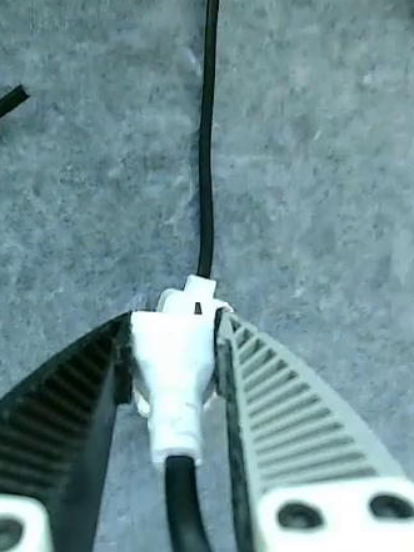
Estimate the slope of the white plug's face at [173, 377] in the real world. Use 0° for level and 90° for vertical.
52 degrees.
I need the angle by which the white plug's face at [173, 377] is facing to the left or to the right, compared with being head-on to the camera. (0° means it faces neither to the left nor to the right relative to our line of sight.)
To the right by 2 degrees.
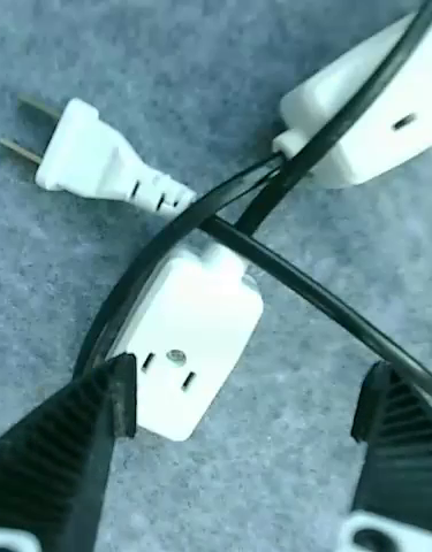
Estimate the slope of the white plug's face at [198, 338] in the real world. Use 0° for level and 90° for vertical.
4 degrees.
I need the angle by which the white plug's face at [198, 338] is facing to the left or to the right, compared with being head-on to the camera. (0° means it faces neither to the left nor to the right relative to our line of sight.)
To the right by 4 degrees.
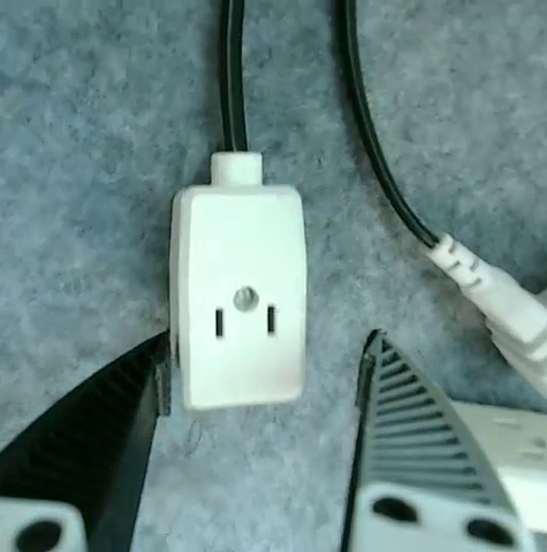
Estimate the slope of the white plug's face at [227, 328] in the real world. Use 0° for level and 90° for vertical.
10 degrees.
